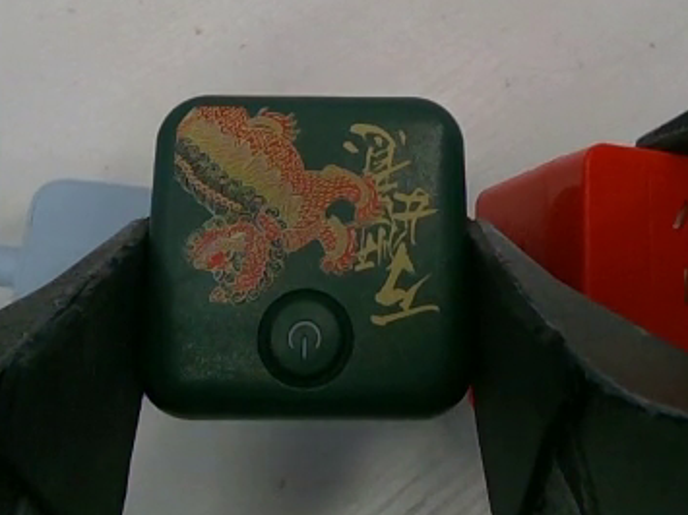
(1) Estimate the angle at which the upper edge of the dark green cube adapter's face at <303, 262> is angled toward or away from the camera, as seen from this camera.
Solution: away from the camera by 6°
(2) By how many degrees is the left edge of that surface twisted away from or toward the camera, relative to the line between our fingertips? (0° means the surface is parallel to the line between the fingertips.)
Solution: 0°
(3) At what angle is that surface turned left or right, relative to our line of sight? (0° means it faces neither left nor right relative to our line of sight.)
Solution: left by 3°
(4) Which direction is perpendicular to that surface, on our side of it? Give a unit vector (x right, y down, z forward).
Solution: (0.00, -0.10, -0.99)
